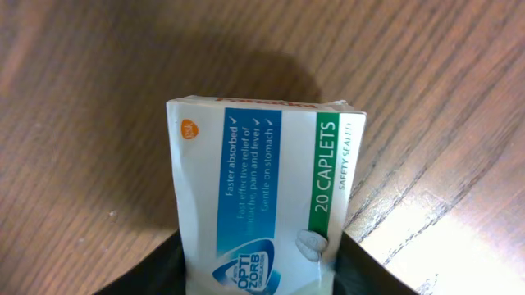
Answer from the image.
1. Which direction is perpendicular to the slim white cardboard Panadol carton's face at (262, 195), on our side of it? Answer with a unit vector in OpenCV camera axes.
[0.00, 0.14, -0.99]
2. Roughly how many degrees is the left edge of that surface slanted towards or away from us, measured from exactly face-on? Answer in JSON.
{"direction": "none", "degrees": 0}
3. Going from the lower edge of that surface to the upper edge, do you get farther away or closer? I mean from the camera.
closer
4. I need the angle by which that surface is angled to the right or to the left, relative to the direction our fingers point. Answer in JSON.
{"direction": "none", "degrees": 0}
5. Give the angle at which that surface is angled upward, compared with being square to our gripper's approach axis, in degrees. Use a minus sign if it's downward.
17
